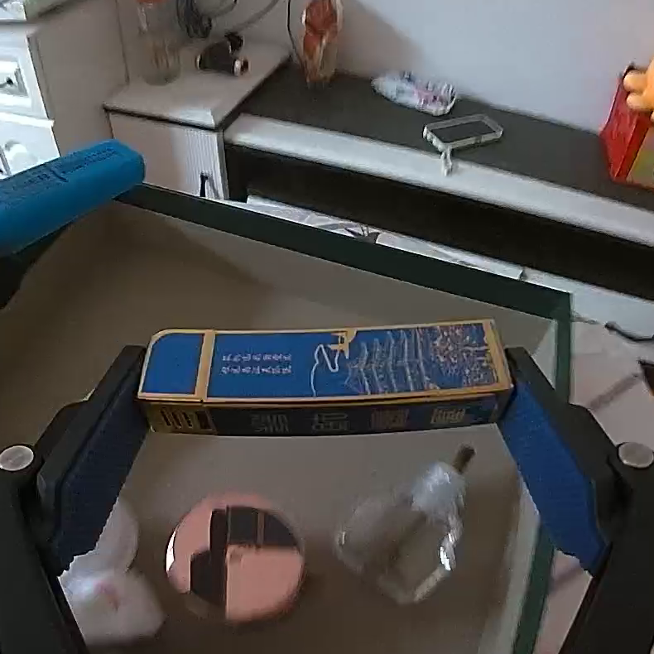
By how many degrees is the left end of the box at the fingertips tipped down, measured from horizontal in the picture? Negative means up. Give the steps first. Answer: Ends: left (138, 382); right (509, 369)
Result: 2
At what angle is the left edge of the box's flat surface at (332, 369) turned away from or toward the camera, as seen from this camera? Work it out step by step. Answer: Normal (right, down, forward): (-0.02, -0.63, -0.78)
Result: away by 1 deg
